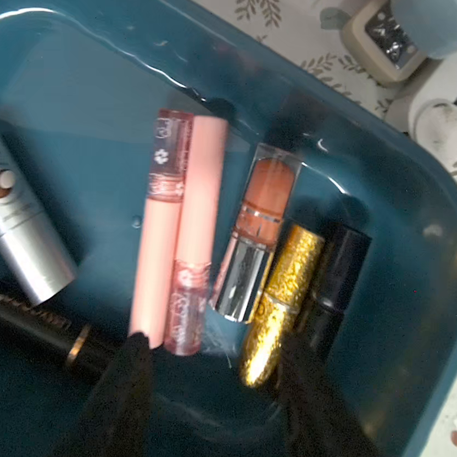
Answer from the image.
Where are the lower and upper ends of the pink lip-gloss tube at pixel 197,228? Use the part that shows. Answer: 179,355 and 212,116
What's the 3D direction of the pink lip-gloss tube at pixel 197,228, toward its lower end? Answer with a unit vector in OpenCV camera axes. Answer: x=-0.15, y=0.97, z=0.20
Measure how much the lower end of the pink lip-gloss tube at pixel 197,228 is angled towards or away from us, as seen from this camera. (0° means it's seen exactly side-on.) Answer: away by 13 deg
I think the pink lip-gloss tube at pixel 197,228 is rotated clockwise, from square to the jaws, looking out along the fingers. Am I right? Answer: yes
